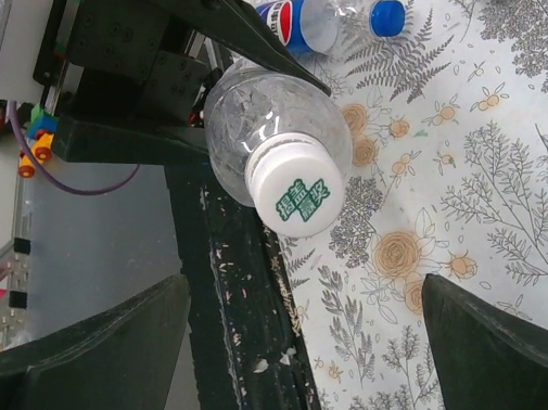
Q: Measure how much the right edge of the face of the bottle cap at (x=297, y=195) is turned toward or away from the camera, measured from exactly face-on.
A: 6° away from the camera
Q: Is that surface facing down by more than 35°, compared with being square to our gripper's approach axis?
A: no
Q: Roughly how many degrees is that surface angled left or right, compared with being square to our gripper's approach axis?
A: 9° right
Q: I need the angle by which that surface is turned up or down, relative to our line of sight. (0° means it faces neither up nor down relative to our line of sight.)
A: 19° down
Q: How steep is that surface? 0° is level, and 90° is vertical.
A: 58°
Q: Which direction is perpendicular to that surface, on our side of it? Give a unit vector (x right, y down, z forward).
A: x=0.05, y=0.35, z=-0.94
